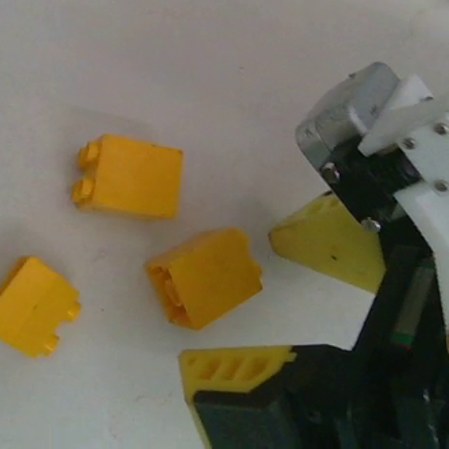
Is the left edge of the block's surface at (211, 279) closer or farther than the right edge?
Closer
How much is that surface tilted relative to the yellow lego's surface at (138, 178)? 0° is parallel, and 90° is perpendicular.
1°
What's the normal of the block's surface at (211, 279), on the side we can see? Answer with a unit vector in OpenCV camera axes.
[0.45, -0.06, -0.89]
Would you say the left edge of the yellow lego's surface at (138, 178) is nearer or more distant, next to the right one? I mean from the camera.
Nearer
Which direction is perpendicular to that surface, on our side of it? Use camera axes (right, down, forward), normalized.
[0.46, -0.05, -0.89]
